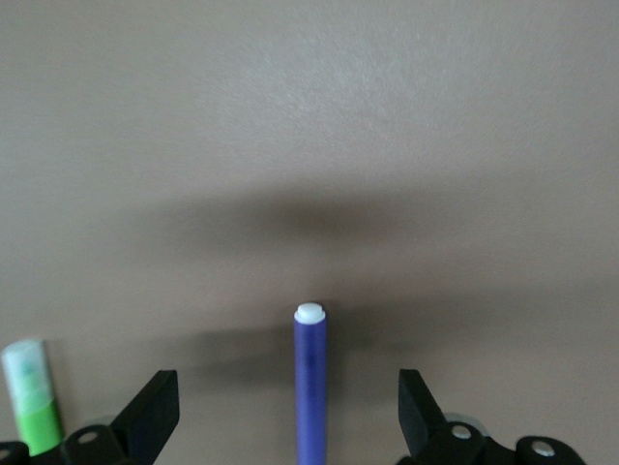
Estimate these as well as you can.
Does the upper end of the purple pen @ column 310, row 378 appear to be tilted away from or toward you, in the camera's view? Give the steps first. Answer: Ends: upper column 310, row 303; lower column 310, row 464
Axis, lower to upper (right, down, forward): [0.00, -0.97, -0.23]
Result: toward me
